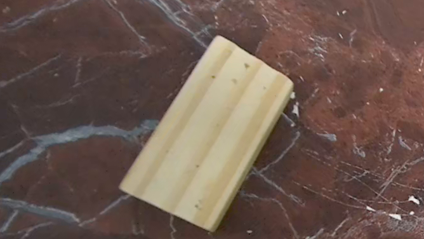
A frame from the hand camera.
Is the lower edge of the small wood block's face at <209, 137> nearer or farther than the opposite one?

nearer

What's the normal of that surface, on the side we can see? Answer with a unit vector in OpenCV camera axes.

x=-0.08, y=-0.25, z=-0.97

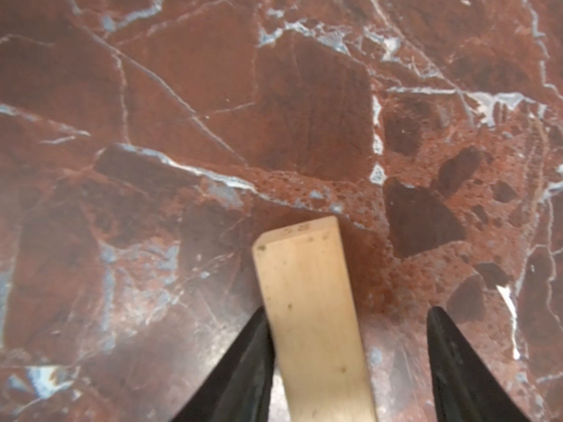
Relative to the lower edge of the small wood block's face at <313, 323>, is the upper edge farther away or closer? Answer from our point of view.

closer

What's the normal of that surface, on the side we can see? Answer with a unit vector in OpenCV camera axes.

x=-0.18, y=0.22, z=-0.96

